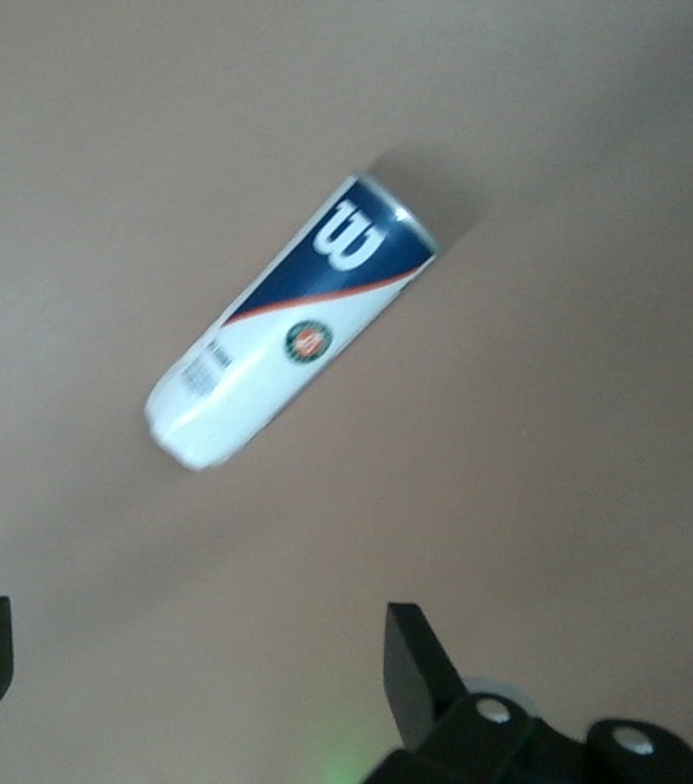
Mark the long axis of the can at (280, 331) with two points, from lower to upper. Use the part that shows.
(164, 448) and (403, 207)
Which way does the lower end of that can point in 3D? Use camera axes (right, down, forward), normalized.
x=-0.72, y=0.67, z=0.17
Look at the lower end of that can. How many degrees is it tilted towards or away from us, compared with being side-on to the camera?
Away by 11°.
